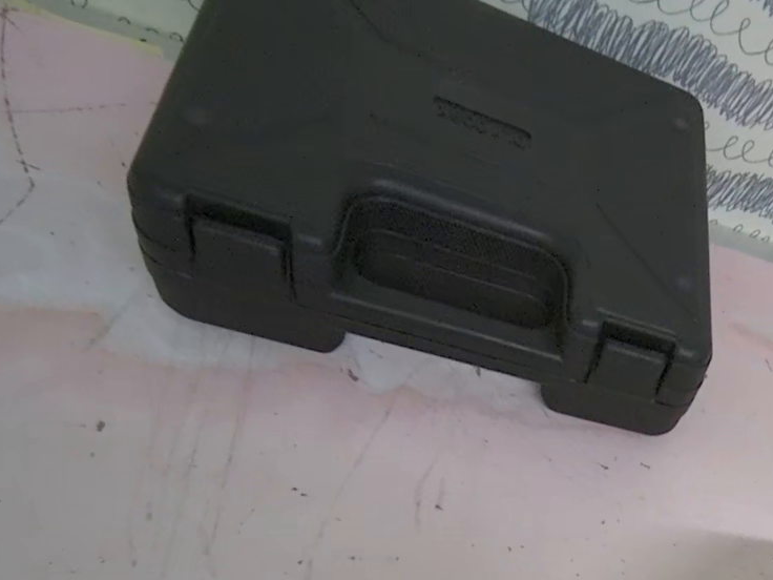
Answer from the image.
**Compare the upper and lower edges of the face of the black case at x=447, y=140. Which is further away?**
Upper.

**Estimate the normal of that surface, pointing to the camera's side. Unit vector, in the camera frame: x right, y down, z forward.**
x=0.06, y=-0.69, z=-0.72

